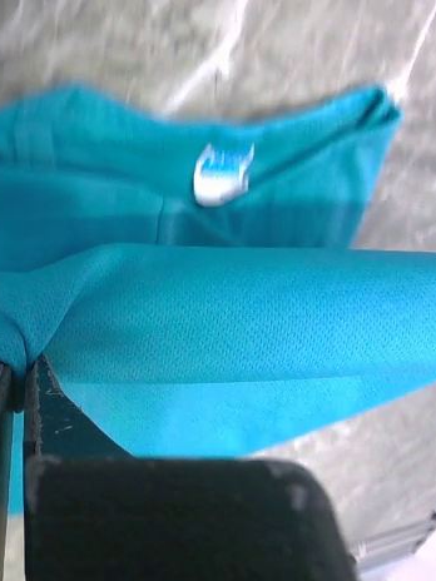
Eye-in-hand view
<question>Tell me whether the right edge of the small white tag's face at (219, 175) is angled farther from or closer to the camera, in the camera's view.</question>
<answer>Farther from the camera</answer>
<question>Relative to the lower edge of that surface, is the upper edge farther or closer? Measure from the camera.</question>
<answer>Closer</answer>
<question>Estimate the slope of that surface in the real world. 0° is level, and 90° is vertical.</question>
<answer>8 degrees</answer>
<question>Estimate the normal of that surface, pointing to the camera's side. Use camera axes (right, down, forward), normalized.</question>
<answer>x=0.64, y=0.35, z=-0.68</answer>
